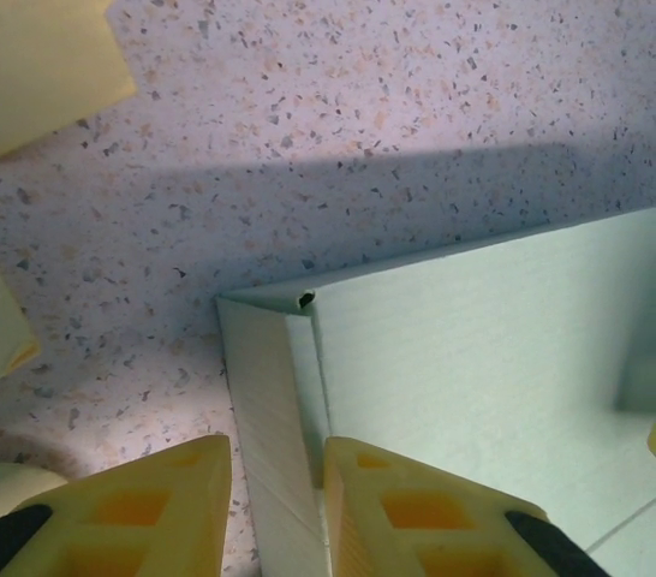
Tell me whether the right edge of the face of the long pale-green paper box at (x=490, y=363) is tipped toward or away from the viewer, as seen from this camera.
away
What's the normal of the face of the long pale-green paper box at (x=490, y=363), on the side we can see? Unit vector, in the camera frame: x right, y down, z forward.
x=0.57, y=0.06, z=-0.82
